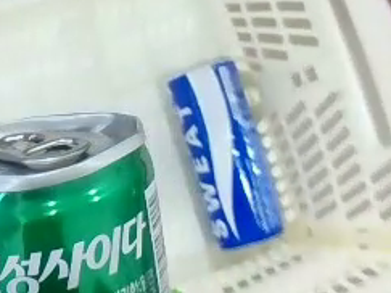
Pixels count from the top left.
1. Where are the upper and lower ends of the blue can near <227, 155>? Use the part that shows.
<201, 66> and <251, 245>
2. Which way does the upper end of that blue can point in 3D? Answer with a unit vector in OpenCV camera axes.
x=-0.28, y=-0.96, z=-0.04
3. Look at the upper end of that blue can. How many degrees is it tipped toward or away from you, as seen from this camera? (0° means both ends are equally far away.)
Toward me by 4 degrees.
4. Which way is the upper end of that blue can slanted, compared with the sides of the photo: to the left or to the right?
To the left.
